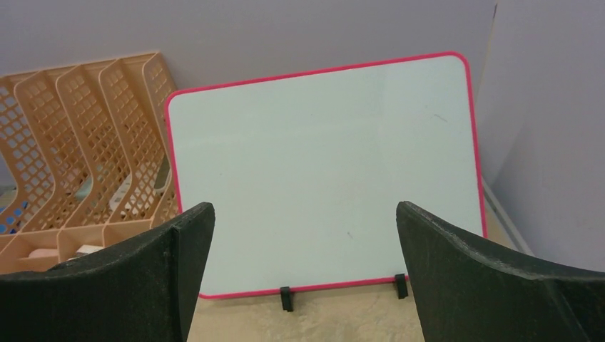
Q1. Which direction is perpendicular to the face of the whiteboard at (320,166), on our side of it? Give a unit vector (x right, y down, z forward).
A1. x=-0.07, y=0.06, z=-1.00

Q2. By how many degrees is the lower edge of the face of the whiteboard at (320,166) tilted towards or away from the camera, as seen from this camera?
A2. 2° away

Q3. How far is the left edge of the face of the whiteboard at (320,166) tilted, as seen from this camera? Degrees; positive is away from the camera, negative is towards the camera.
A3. 0

